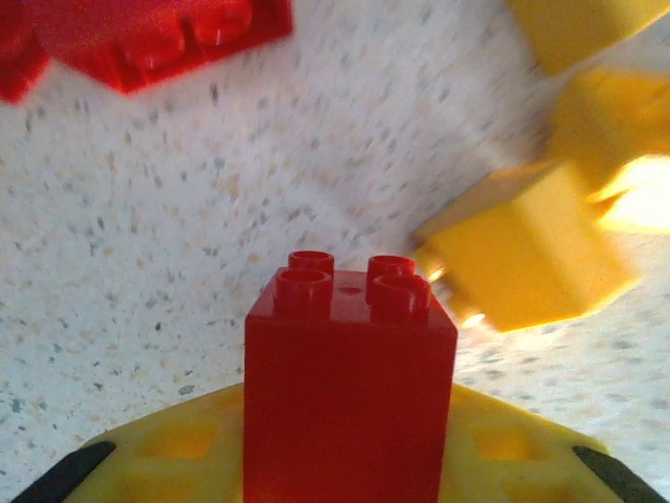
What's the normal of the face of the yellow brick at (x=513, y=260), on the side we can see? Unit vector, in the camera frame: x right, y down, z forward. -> x=-0.57, y=0.49, z=-0.66
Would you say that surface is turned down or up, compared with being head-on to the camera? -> Down
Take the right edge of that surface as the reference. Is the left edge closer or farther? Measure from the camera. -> Farther
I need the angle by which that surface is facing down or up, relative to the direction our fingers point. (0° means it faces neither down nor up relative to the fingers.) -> 9° down
